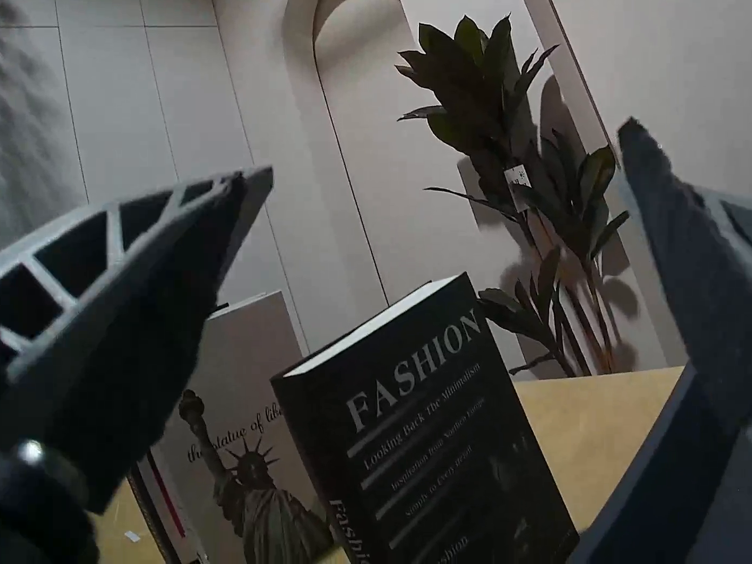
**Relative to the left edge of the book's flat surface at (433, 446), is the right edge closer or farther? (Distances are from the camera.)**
Farther

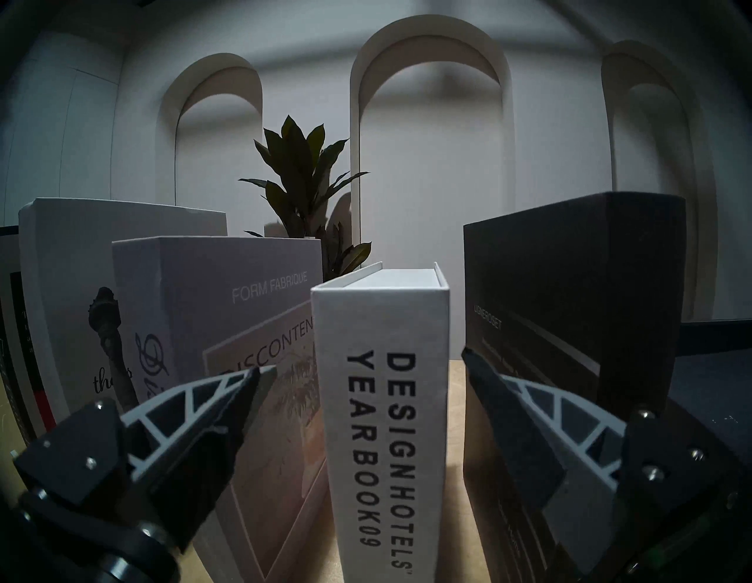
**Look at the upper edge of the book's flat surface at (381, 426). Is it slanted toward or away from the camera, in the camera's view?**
Toward

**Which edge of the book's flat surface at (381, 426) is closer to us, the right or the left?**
Right

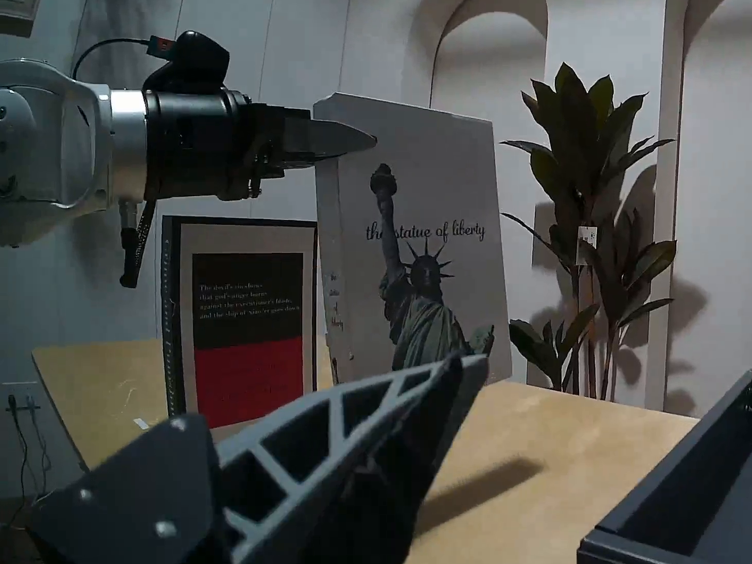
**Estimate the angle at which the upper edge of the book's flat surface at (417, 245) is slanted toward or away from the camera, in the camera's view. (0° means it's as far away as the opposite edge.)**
Away by 3°

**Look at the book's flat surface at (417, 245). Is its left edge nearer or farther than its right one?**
Nearer

